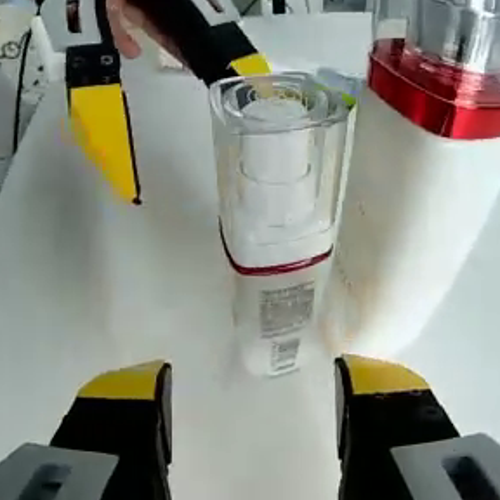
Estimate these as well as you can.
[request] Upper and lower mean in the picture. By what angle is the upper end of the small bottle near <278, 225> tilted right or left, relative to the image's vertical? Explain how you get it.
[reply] Ends: upper <280, 73>; lower <273, 375>
Result: Right by 1°.
